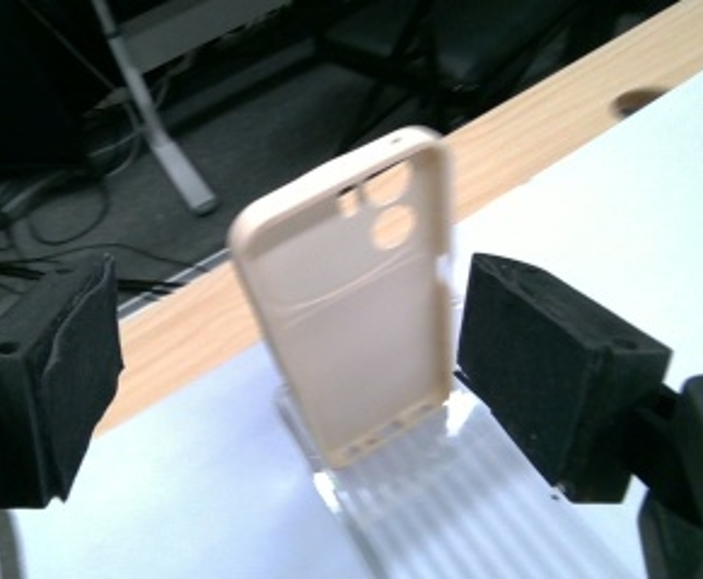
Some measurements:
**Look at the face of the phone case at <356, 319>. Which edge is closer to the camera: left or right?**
the left edge

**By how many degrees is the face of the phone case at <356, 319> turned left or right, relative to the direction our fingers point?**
right by 24 degrees

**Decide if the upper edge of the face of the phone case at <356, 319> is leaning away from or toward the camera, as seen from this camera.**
toward the camera

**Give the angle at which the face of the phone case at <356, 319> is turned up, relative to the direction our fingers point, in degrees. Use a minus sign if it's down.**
-21

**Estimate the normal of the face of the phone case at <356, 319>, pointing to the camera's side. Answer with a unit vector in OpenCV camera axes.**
[0.51, 0.57, -0.64]

